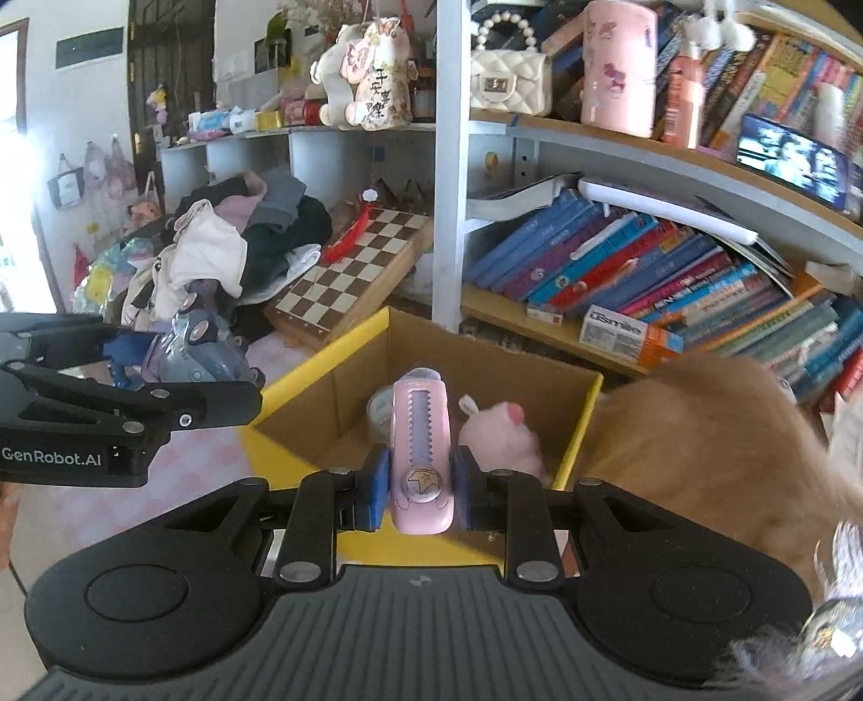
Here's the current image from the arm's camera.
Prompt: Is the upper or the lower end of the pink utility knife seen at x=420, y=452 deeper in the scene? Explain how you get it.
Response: Ends: lower x=422, y=535; upper x=418, y=368
Axis, upper to lower (right, down, forward): [0.04, 0.74, -0.67]
Result: upper

